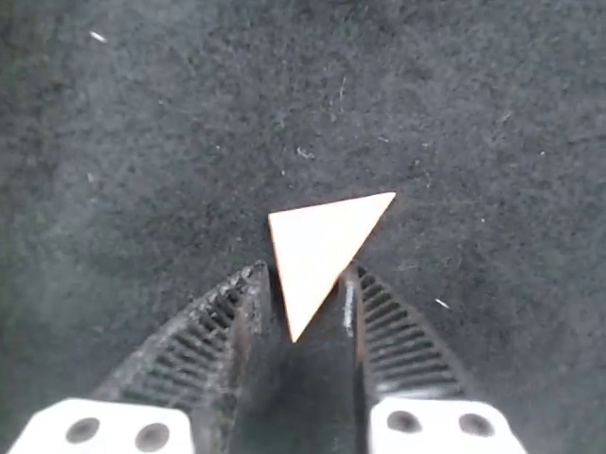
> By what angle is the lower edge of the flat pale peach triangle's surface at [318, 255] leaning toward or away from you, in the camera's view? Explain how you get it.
Normal (right, down, forward): (0.07, -0.07, -1.00)
Result: 0°
